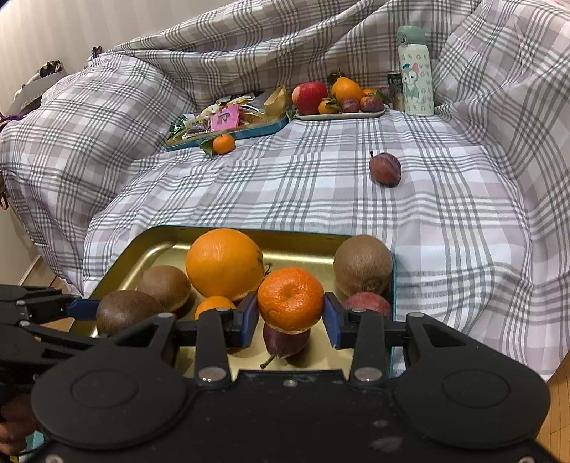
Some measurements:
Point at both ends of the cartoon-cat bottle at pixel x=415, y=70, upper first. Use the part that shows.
x=410, y=25 and x=418, y=115

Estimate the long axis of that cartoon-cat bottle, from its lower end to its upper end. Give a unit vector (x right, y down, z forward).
(-0.16, -0.85, -0.50)

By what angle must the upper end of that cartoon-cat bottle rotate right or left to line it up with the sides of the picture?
turn it right by 6°

